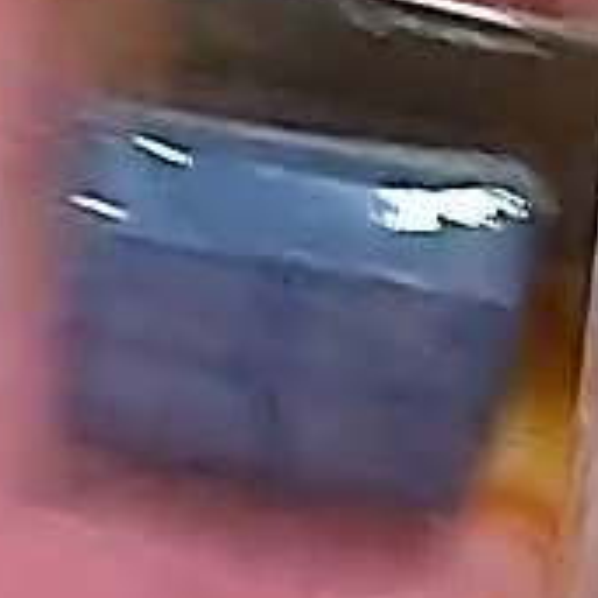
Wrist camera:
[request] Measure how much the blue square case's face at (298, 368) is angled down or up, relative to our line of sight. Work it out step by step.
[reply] Normal (right, down, forward): (-0.13, 0.62, -0.77)
Result: 41° down.
